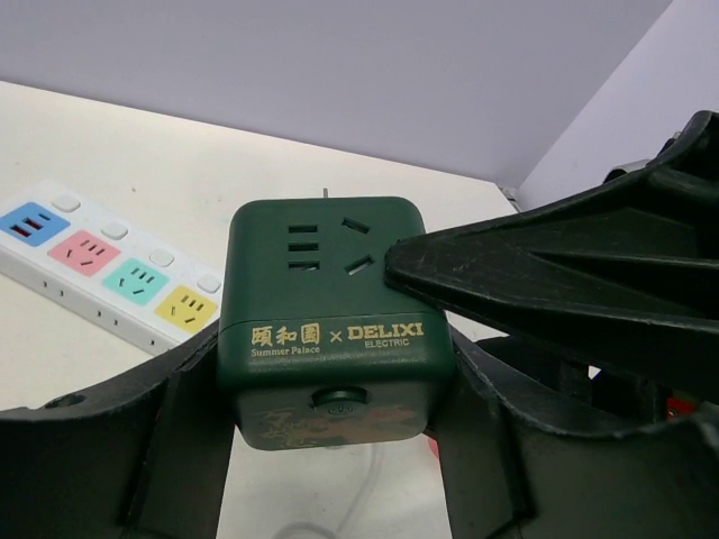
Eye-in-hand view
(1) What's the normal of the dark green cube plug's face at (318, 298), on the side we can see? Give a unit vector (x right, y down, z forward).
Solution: x=0.05, y=-0.58, z=-0.82
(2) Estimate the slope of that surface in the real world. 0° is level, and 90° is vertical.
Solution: 25 degrees
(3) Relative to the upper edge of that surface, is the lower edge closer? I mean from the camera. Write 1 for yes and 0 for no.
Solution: 1
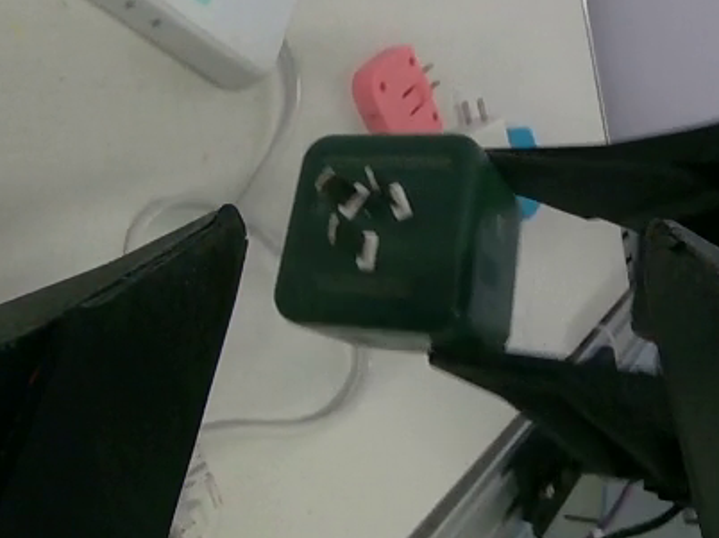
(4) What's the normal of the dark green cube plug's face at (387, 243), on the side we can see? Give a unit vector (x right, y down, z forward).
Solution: x=-0.37, y=-0.21, z=-0.91
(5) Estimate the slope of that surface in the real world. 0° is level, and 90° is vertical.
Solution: 72 degrees
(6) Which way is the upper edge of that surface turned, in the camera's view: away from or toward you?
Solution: away
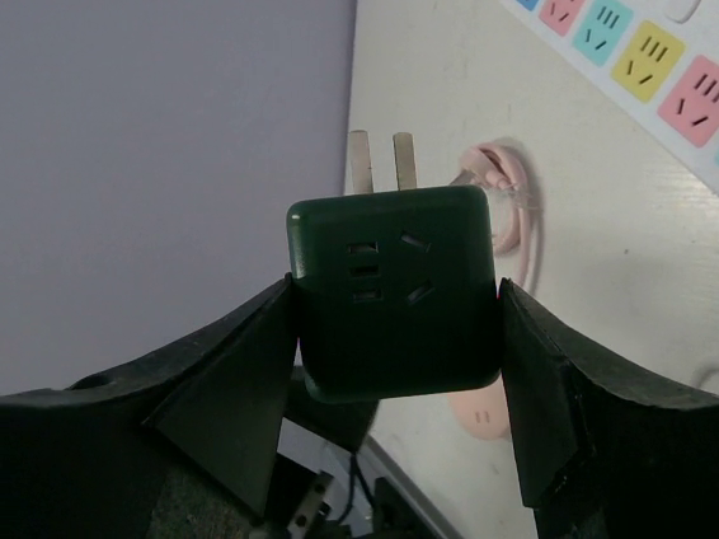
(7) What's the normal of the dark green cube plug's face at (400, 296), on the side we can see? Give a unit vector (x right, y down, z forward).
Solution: x=-0.10, y=0.09, z=-0.99
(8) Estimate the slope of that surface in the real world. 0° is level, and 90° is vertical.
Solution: 62 degrees
